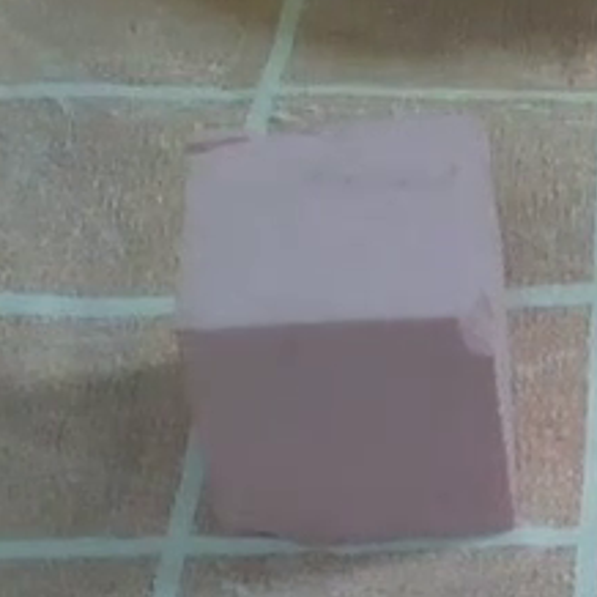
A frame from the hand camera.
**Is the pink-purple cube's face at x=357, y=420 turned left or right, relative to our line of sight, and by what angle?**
6 deg left

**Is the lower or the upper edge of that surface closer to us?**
The upper edge

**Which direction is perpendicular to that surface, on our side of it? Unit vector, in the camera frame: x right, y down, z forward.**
(-0.09, 0.69, -0.72)

